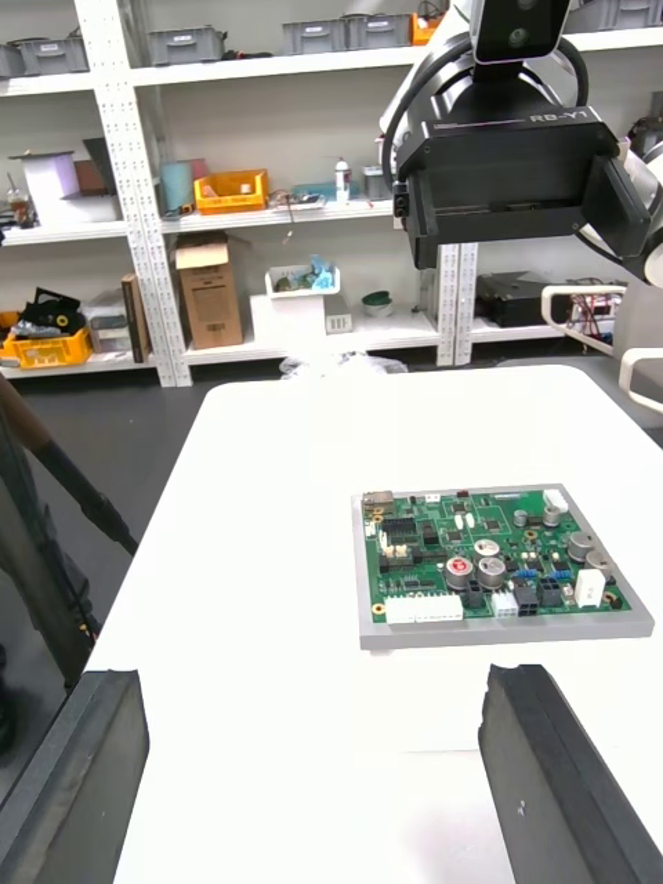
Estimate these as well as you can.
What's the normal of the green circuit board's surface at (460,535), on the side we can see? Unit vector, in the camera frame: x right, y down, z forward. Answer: (-0.04, -0.86, -0.51)
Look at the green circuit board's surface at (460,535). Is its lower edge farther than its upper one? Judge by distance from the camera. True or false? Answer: False.
